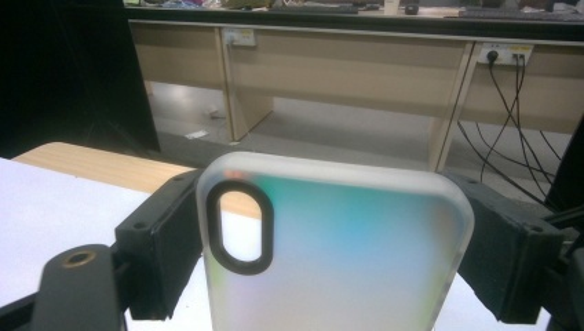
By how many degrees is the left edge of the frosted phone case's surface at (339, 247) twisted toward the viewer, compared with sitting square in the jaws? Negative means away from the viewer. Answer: -6
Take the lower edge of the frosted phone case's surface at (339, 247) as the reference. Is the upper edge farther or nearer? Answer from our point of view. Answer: Nearer
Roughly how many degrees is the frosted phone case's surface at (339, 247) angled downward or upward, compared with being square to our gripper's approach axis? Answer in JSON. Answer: {"direction": "down", "degrees": 6}
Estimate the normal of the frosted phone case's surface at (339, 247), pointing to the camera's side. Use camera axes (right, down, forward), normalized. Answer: x=-0.11, y=0.41, z=-0.91
